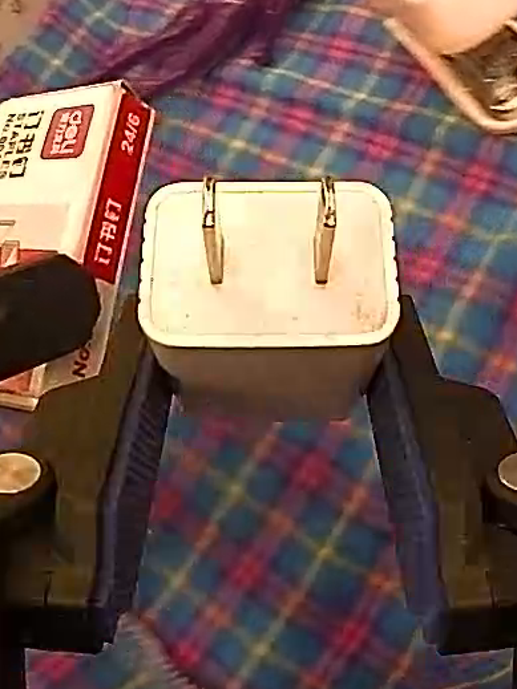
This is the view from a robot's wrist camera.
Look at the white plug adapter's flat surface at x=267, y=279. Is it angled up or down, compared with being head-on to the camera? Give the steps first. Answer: Normal (right, down, forward): (-0.03, -0.34, -0.94)
Result: up
